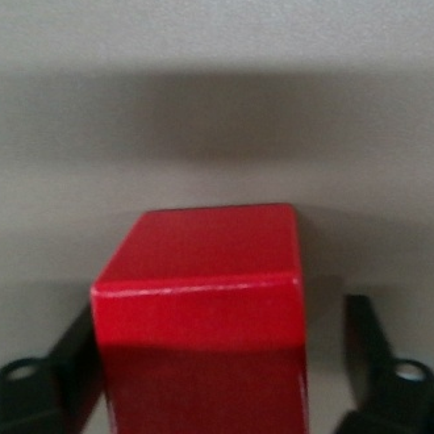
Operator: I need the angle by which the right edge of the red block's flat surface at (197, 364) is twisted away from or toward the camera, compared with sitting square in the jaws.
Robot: 0 degrees
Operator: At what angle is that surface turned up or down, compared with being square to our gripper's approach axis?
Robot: 6 degrees down
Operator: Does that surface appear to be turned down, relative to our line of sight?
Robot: yes
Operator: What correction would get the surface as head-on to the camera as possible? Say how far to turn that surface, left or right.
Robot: turn it 7 degrees right
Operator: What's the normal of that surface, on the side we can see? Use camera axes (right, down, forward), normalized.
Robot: [-0.08, 0.37, -0.93]
